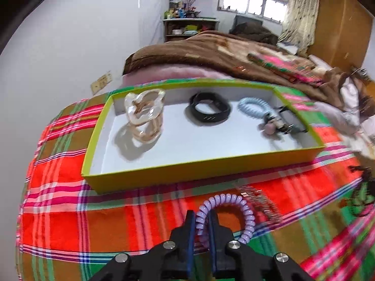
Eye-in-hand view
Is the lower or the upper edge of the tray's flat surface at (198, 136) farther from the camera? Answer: The upper edge
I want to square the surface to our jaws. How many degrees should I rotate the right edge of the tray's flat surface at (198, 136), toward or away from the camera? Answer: Turn it toward the camera by 2°
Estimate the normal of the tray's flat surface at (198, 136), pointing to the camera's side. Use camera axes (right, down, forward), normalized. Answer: x=-0.01, y=-0.70, z=-0.71
